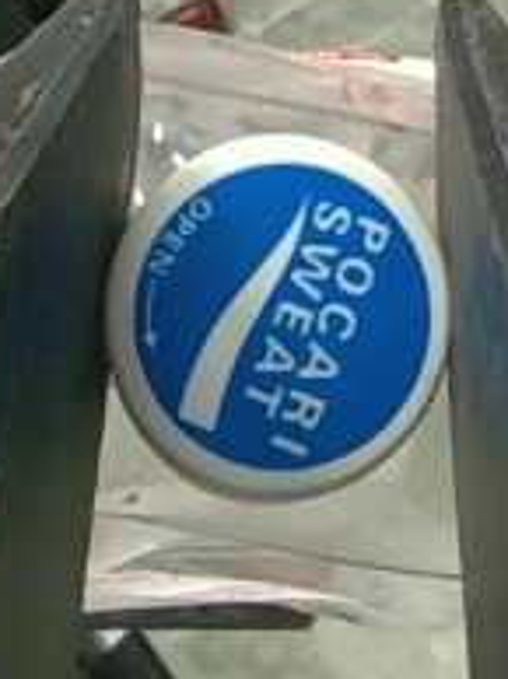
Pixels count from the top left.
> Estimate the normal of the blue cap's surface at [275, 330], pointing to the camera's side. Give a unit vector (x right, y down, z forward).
x=-0.02, y=0.02, z=-1.00
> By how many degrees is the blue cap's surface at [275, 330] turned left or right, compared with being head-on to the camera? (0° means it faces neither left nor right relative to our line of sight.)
0°
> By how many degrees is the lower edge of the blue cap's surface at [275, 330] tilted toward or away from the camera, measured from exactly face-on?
away by 1°
